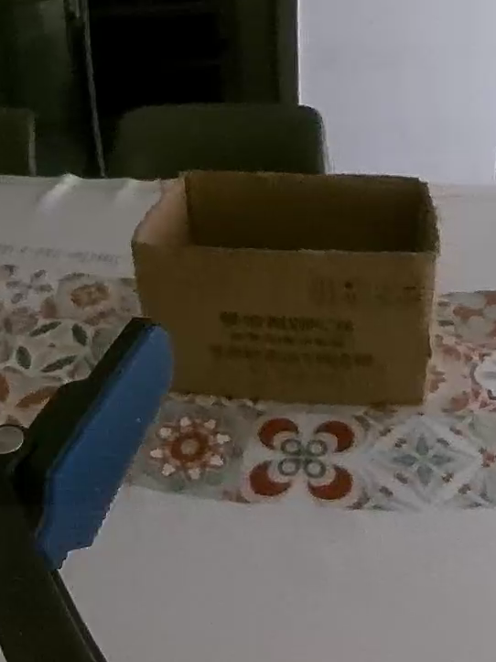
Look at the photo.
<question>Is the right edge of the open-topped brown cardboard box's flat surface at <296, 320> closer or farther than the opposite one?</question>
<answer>Closer.</answer>
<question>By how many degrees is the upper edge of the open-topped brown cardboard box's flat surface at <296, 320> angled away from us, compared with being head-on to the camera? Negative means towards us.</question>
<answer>-38</answer>
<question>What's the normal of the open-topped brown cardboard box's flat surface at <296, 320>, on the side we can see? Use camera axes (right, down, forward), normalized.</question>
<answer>x=-0.21, y=0.62, z=-0.76</answer>
